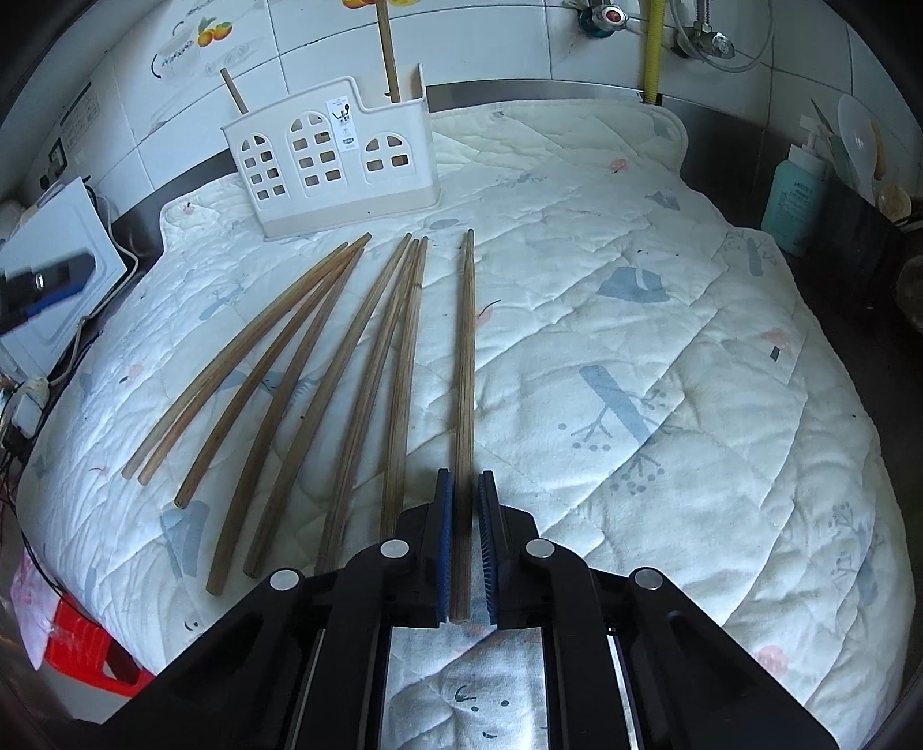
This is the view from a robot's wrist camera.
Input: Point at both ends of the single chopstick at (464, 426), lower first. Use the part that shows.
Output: (461, 621) and (467, 229)
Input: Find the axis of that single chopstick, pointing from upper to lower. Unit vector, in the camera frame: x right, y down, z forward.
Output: [-0.02, 0.76, -0.65]
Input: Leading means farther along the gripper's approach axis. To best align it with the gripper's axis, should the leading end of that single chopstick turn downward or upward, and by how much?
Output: turn it 37 deg down
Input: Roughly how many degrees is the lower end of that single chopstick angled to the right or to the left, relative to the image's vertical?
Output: 1 deg left
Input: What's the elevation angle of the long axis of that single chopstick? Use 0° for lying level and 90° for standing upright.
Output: 0 deg
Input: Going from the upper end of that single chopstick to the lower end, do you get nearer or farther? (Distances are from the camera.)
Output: nearer
